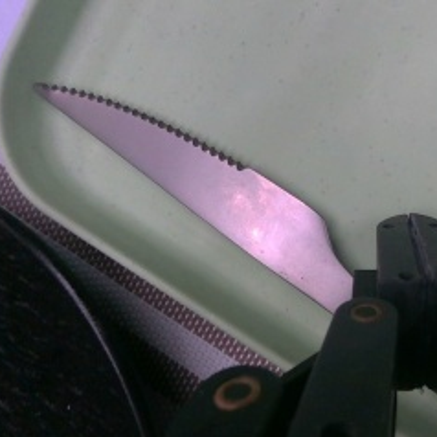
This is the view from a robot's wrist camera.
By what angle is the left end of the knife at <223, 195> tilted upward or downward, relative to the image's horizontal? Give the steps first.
Ends: left <47, 73>; right <356, 289>
Result: Up by 35 degrees.
